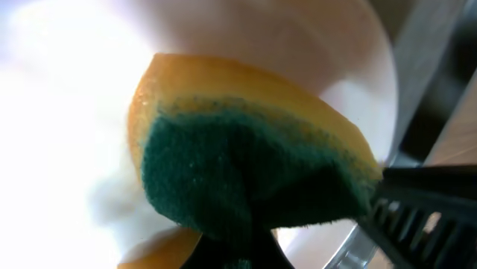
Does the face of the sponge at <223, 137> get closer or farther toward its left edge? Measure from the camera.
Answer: closer
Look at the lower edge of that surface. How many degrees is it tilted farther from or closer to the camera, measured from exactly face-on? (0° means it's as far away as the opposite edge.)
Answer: farther by 8°
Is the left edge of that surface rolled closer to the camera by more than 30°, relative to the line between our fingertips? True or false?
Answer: false
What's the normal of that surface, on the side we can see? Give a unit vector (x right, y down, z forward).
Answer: x=0.23, y=0.12, z=-0.97
